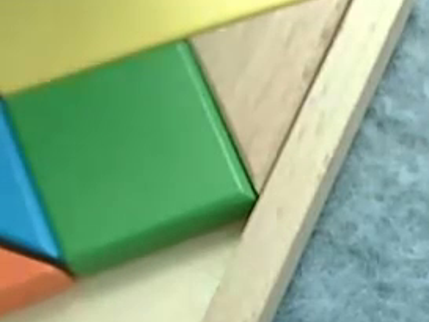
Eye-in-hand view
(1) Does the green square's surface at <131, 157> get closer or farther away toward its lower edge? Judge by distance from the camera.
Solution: Closer.
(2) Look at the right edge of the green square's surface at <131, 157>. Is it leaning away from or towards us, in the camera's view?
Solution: Towards us.
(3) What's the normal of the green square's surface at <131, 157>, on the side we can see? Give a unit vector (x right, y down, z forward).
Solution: x=-0.23, y=-0.41, z=-0.89
